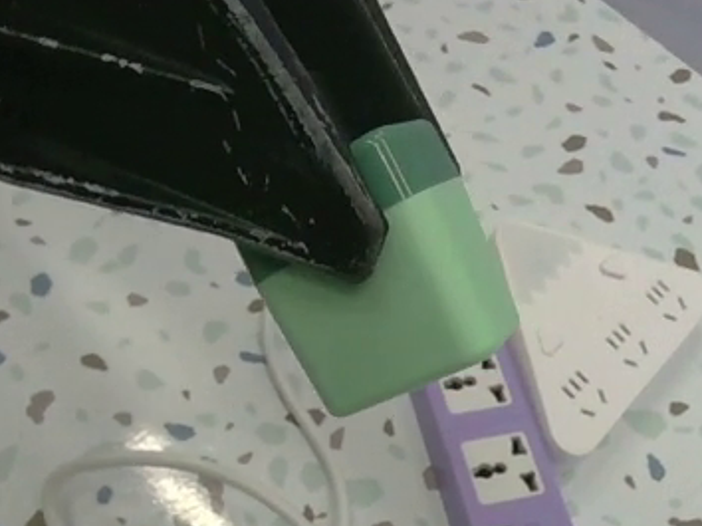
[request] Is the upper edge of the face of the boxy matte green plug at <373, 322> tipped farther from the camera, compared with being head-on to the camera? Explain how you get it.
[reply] Normal (right, down, forward): (-0.38, 0.24, -0.89)
Result: No
